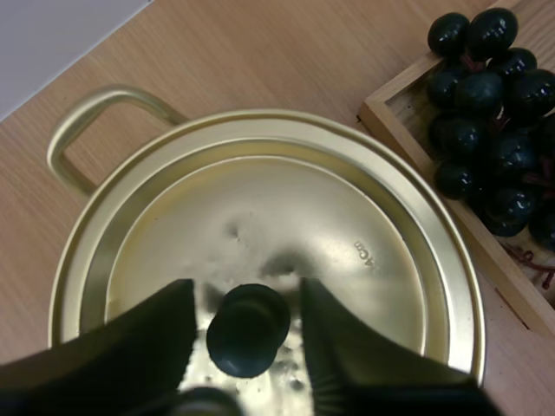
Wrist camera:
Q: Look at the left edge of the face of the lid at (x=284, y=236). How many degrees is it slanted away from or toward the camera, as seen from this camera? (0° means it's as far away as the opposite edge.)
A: Away by 6°.
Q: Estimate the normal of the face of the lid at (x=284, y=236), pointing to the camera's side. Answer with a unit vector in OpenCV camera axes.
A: x=-0.12, y=-0.04, z=-0.99
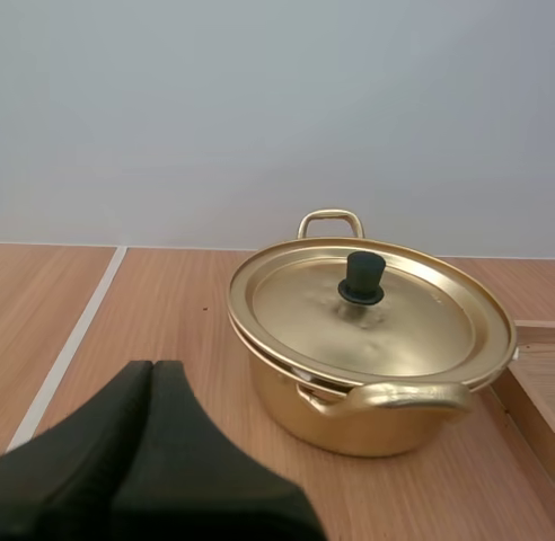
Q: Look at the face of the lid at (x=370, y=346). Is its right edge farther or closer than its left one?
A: Farther.
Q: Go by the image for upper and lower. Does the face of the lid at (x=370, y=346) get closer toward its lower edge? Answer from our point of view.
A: Yes.
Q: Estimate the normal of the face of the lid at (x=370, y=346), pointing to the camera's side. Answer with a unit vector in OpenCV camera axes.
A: x=0.08, y=-0.87, z=-0.48
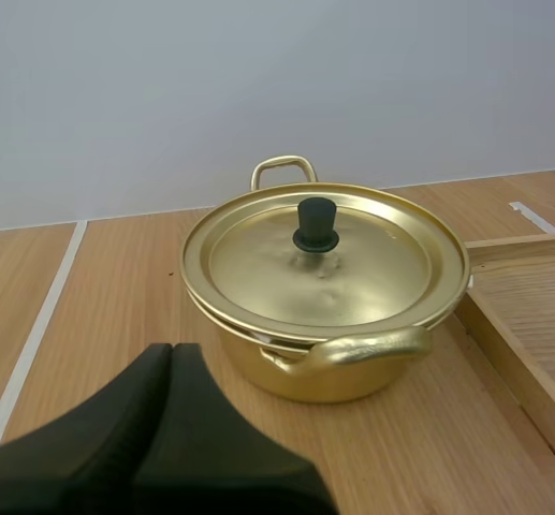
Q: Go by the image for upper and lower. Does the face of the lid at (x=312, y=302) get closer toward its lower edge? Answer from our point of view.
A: Yes.
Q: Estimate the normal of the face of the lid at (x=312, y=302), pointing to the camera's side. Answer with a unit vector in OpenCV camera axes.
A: x=-0.02, y=-0.82, z=-0.57
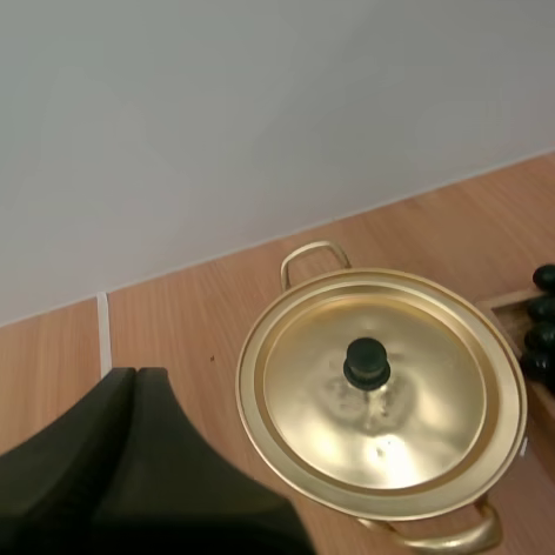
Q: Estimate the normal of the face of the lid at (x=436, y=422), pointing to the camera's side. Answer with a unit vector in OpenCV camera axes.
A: x=-0.14, y=-0.62, z=-0.77
